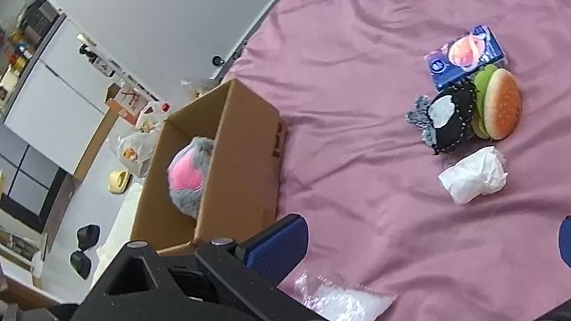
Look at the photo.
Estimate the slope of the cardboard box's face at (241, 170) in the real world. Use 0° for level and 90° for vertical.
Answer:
85 degrees.
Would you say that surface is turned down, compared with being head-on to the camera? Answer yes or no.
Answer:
No.
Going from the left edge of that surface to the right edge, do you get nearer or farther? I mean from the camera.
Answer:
Farther.
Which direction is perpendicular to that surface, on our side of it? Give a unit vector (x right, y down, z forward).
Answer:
(0.70, -0.31, -0.65)
